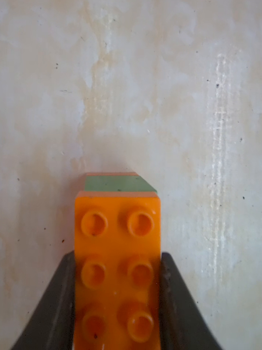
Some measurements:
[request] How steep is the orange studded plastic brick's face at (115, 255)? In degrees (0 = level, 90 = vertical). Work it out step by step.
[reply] Normal (right, down, forward): [0.04, 0.13, -0.99]
Up: [0.13, 0.15, -0.98]
Result: 5°
